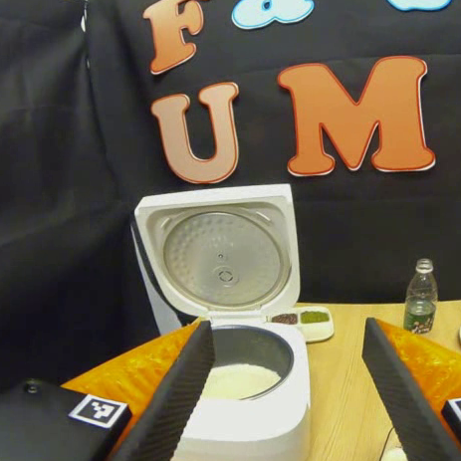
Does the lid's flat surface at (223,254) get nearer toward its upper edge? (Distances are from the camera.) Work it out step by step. Normal (right, down, forward): x=-0.22, y=0.47, z=-0.86
Result: Yep.
